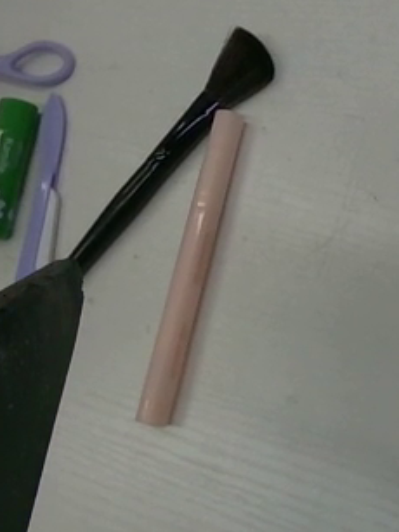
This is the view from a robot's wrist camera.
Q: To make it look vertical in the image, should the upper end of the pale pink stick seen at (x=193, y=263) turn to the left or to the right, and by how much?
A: turn it 15 deg left
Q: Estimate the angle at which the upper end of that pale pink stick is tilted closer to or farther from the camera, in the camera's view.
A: 5 deg farther
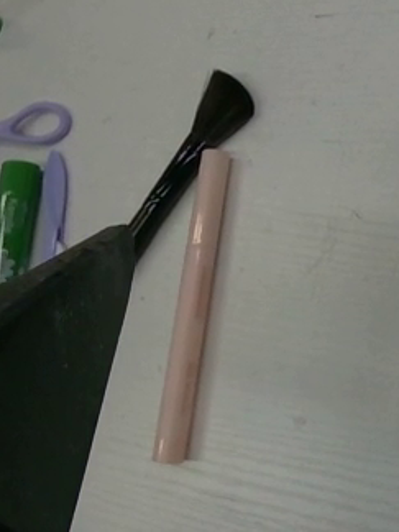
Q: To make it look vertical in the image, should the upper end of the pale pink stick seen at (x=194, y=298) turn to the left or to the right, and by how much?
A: turn it 9 deg left
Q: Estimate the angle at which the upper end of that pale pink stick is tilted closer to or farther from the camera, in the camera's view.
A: 4 deg farther
